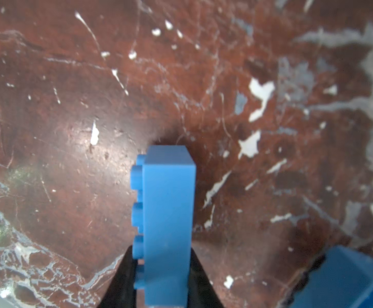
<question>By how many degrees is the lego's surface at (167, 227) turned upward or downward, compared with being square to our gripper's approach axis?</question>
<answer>upward by 12°</answer>
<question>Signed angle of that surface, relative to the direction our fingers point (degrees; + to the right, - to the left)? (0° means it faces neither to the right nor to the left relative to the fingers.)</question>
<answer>0</answer>
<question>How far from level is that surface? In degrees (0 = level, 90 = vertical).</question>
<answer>11°</answer>
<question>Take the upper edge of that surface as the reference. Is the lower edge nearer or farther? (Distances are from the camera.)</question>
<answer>farther</answer>
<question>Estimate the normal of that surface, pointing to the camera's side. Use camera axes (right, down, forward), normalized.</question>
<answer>(0.16, 0.25, -0.96)</answer>
